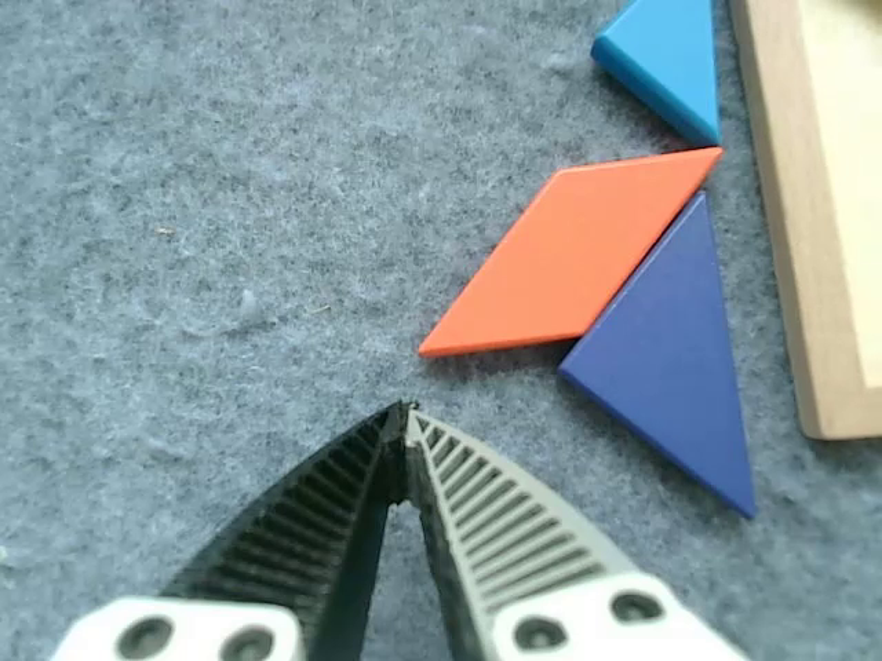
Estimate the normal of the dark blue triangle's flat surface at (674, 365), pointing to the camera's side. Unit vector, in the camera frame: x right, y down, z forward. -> (-0.08, -0.12, -0.99)
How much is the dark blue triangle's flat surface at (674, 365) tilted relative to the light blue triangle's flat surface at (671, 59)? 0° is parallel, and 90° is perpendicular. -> 2°
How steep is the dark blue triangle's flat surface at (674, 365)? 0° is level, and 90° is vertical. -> 3°
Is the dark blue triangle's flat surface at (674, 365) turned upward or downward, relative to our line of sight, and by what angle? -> upward by 4°
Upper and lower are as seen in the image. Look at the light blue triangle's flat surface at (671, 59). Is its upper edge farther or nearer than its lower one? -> farther
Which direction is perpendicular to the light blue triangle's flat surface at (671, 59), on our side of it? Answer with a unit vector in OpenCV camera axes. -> (-0.09, -0.09, -0.99)
